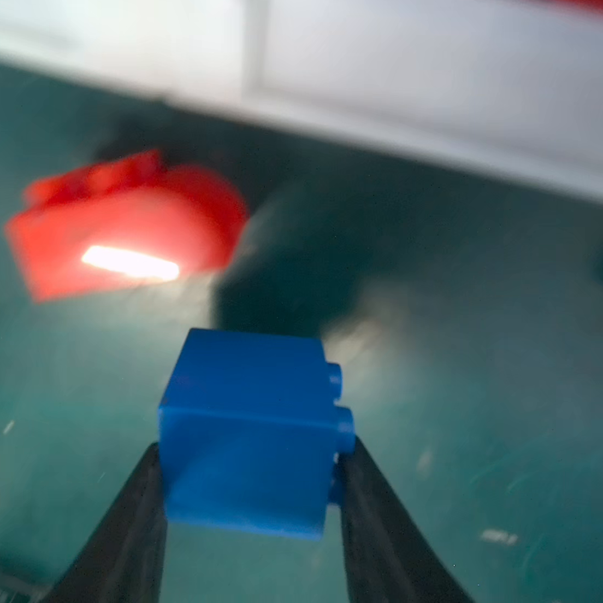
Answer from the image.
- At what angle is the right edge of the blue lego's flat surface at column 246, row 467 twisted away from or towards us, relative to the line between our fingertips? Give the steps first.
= Normal (right, down, forward): [0.11, 0.36, -0.93]
Line between the fingertips: [0.99, -0.01, 0.16]
Result: 3° towards.
